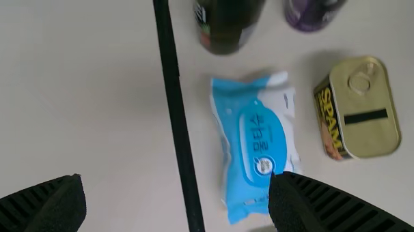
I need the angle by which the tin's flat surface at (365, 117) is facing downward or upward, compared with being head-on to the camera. 15 deg upward
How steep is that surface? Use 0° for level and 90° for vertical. 3 deg
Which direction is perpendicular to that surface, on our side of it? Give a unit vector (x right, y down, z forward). (0.06, -0.25, -0.97)
